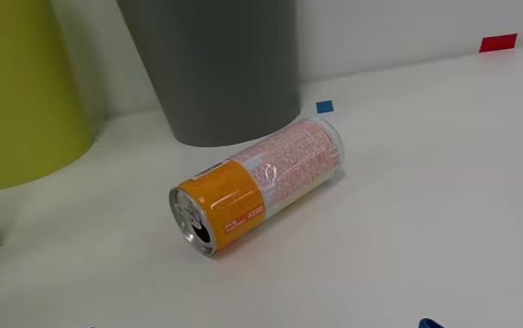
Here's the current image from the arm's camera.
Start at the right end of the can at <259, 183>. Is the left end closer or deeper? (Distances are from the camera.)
Closer
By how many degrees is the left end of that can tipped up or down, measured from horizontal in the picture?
32 degrees down
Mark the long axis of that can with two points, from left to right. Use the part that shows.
<181, 231> and <337, 133>
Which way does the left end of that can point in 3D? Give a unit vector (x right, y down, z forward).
x=-0.73, y=0.44, z=-0.52
